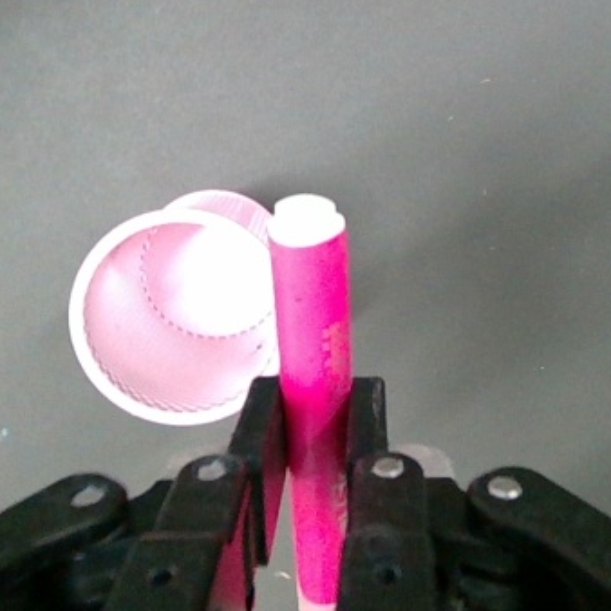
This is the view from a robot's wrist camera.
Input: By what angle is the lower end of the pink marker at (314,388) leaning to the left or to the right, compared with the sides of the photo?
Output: 1° right
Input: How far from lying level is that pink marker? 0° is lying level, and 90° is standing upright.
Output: 13°
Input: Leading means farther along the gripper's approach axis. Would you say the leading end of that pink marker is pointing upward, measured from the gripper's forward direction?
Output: no
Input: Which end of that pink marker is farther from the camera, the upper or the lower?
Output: lower
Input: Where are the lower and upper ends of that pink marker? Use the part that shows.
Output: (319,610) and (309,195)
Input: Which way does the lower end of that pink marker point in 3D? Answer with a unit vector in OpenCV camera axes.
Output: (0.03, 0.87, 0.49)
